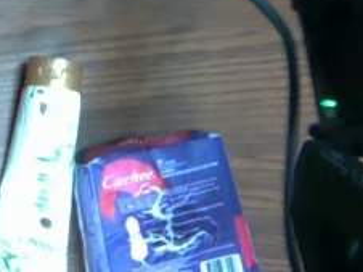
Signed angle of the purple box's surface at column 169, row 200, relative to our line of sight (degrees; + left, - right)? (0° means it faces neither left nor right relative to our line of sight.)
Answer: -23
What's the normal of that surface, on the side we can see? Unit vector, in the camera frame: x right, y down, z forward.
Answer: (0.41, -0.10, -0.91)
